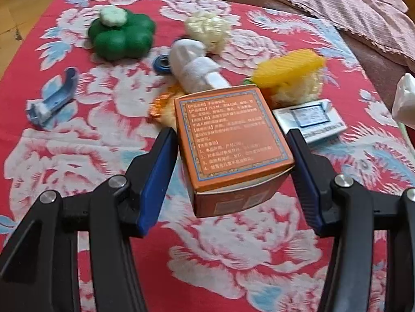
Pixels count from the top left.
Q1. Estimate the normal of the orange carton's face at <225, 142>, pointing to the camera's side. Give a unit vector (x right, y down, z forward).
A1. [-0.04, -0.36, -0.93]

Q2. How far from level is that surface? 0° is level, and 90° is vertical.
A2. 13 degrees

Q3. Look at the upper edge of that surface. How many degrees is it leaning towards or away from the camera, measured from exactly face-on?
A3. 24 degrees away

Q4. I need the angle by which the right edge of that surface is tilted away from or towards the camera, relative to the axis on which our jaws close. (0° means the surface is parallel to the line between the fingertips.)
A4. 2 degrees away

